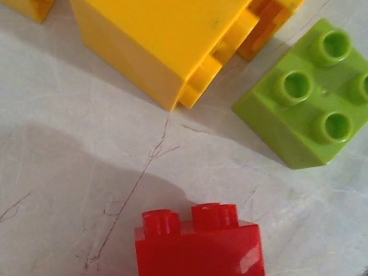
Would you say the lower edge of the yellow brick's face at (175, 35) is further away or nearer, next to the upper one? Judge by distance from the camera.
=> nearer
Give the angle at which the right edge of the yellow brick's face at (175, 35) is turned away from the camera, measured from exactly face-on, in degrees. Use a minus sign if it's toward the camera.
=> 8
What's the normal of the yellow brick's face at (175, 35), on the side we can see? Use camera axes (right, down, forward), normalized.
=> [0.16, -0.14, -0.98]
